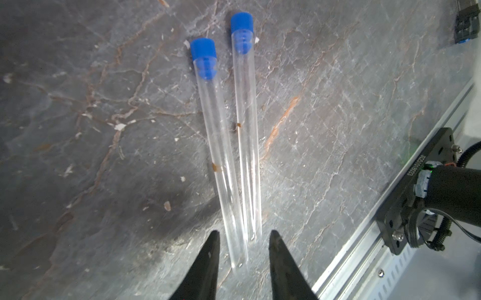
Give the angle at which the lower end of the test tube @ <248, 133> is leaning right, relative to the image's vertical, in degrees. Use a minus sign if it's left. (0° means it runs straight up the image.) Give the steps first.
Ends: lower <255, 244>; upper <240, 12>
Result: 4

